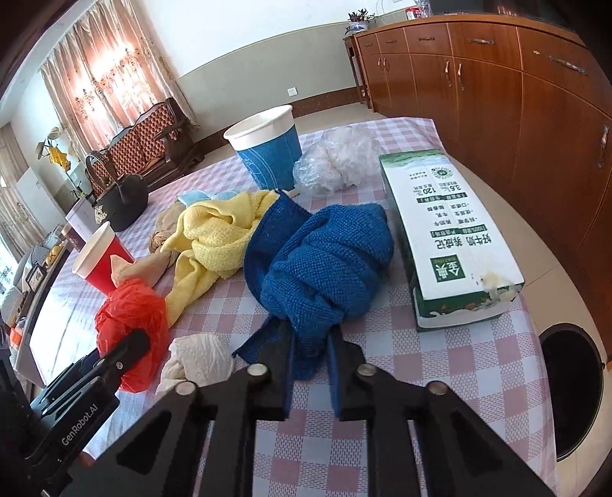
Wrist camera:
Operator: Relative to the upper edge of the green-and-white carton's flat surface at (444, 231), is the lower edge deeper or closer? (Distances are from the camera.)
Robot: Closer
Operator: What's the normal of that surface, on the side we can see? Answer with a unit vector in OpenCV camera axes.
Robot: x=-0.31, y=-0.65, z=-0.69
